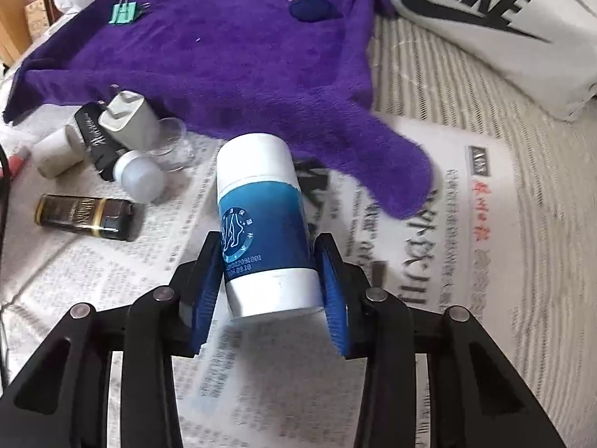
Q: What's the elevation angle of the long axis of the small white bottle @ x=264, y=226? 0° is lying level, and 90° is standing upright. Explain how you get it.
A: Ends: lower x=276, y=318; upper x=252, y=133
Axis, upper to lower (right, down, forward): x=0.17, y=0.93, z=-0.34
Up: x=0.00, y=-0.38, z=-0.92
Result: 3 degrees
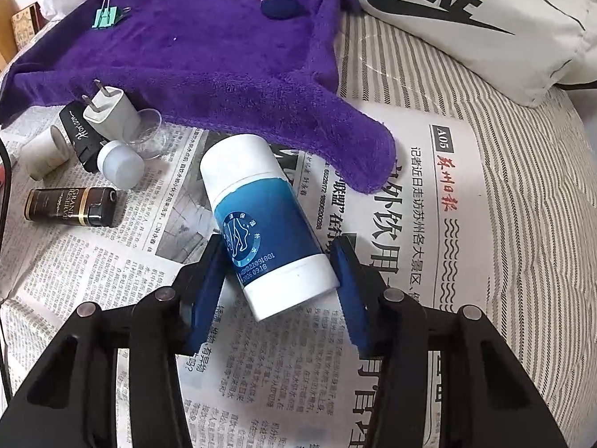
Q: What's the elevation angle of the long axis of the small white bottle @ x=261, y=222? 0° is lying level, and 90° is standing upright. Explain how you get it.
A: Ends: upper x=228, y=137; lower x=297, y=306
Axis, lower to upper (right, down, forward): x=-0.40, y=-0.87, z=0.29
Up: x=0.04, y=-0.33, z=-0.94
Result: 0 degrees
